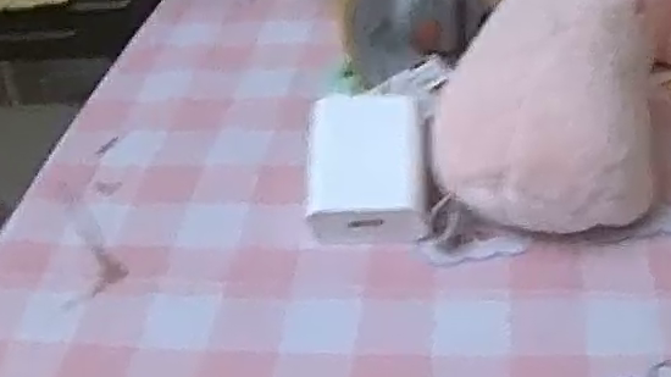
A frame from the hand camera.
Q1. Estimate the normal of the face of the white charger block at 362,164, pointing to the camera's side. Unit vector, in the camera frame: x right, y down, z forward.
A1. [-0.24, -0.46, -0.85]

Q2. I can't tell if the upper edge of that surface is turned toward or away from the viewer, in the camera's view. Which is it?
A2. away

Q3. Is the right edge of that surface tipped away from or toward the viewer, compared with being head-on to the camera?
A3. toward

